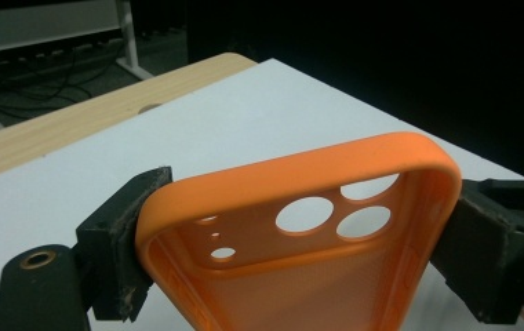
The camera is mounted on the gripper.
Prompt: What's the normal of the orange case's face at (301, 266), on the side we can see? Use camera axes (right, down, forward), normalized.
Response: x=0.09, y=0.56, z=-0.82

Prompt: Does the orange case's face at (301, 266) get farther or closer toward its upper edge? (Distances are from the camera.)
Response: closer

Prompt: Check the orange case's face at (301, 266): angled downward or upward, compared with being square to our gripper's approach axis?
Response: downward

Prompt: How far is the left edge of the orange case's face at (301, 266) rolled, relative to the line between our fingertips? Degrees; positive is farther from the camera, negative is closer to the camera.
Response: -6

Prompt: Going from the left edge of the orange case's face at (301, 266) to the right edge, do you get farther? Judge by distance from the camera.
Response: yes

